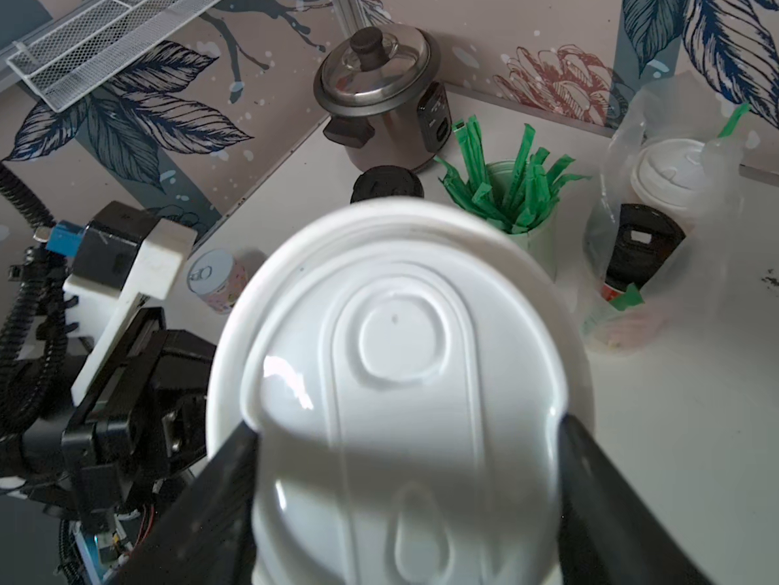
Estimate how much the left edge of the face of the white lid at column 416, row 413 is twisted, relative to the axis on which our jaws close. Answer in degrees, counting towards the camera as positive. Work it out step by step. Normal (right, down, forward): x=-0.01, y=0.07, z=-1.00
Line between the fingertips: x=1.00, y=0.01, z=-0.05
Result: 2
